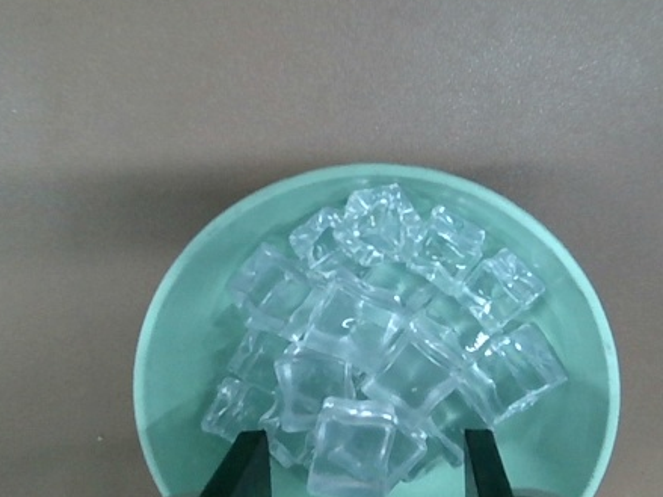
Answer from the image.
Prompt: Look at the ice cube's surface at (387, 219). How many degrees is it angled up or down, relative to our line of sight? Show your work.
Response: Normal (right, down, forward): (-0.19, 0.57, -0.80)
Result: 32 deg down

